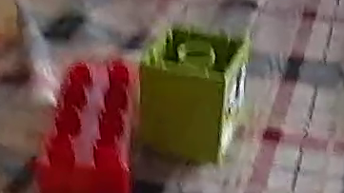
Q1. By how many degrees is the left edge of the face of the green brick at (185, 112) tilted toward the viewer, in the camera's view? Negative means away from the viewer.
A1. -22

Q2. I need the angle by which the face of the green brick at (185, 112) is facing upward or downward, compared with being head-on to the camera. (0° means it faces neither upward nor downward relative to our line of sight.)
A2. 33 deg down.

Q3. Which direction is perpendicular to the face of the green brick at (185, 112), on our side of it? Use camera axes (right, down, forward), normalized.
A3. [-0.33, 0.49, -0.80]

